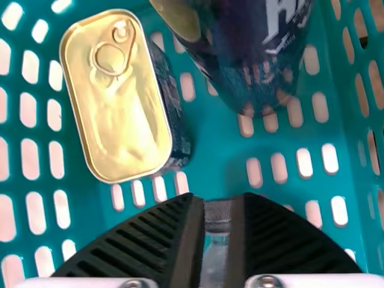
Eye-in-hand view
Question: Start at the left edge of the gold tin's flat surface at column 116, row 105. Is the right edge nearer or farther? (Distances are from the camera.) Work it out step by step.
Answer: Normal (right, down, forward): x=-0.26, y=-0.10, z=-0.96
Result: Nearer.

